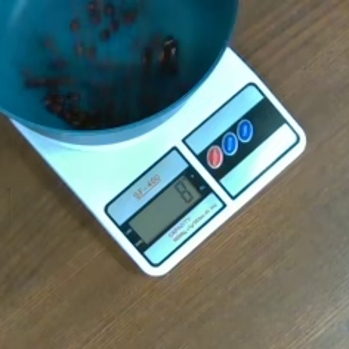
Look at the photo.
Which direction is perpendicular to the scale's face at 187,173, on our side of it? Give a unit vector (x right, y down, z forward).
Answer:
(0.13, -0.22, -0.97)
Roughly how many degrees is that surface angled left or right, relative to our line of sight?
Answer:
9° right
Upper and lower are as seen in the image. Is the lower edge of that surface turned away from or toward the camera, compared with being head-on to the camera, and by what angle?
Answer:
13° toward the camera
